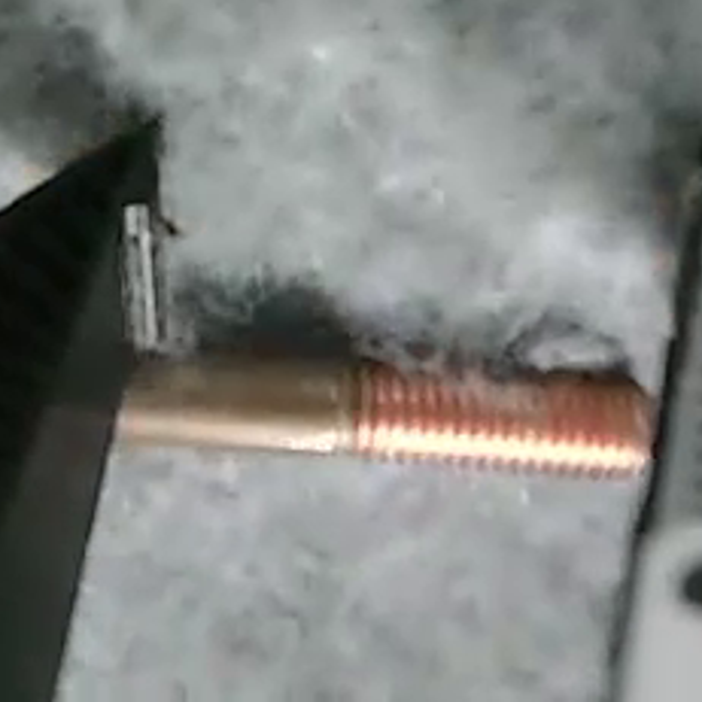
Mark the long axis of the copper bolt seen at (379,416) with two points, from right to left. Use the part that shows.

(653,437) and (121,396)

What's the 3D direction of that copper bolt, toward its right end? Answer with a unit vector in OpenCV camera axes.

x=1.00, y=0.05, z=0.04

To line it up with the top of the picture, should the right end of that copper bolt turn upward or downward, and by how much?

turn it 4° up

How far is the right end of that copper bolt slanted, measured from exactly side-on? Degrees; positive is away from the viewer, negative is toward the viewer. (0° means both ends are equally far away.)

4

